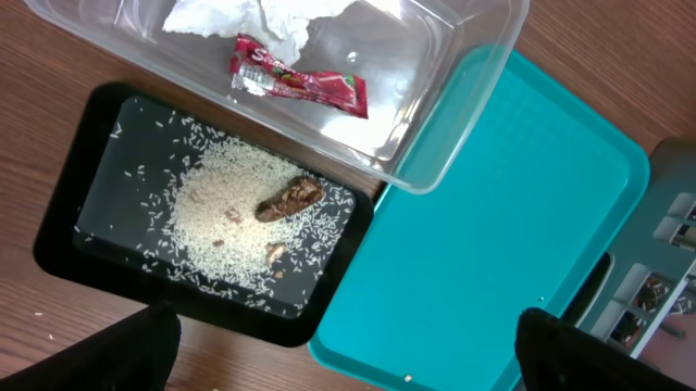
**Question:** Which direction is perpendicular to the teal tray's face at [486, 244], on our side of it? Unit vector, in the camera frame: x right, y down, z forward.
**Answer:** [0.18, 0.22, -0.96]

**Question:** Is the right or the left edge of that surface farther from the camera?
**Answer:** right

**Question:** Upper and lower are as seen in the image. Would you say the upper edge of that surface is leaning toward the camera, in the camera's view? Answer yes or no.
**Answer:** yes

